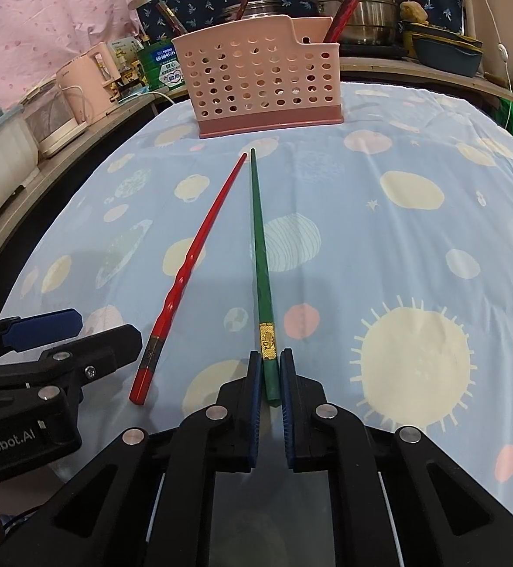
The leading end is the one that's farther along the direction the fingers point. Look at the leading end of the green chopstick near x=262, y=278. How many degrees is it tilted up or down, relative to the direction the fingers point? 40 degrees up
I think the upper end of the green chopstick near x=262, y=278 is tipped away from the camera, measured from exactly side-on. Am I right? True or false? true
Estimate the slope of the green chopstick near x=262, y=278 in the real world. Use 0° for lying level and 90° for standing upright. 1 degree
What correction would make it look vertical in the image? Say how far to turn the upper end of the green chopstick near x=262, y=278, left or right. turn it 5 degrees right
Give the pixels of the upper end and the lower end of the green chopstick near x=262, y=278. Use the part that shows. x=252, y=149 and x=274, y=407
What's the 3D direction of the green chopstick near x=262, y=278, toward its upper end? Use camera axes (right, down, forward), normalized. (-0.05, -0.79, 0.61)
